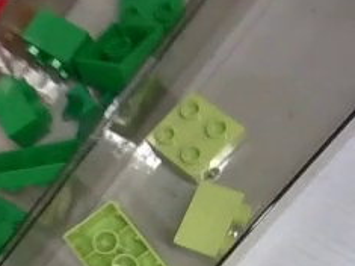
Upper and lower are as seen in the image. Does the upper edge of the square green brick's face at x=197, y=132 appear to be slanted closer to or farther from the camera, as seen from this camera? Farther.
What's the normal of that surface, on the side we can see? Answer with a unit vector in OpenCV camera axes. x=-0.15, y=-0.30, z=-0.94
